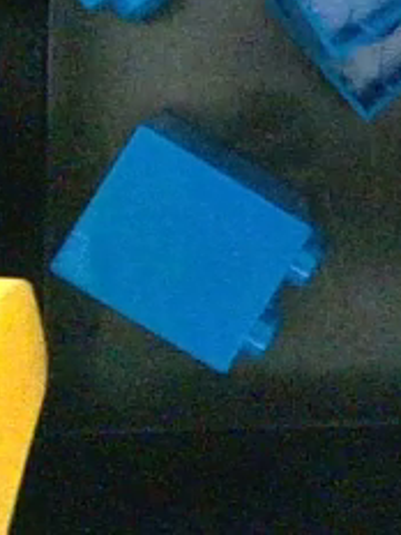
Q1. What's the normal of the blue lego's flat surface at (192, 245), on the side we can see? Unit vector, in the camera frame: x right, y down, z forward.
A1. x=-0.09, y=0.25, z=-0.96

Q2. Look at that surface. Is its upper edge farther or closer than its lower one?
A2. closer

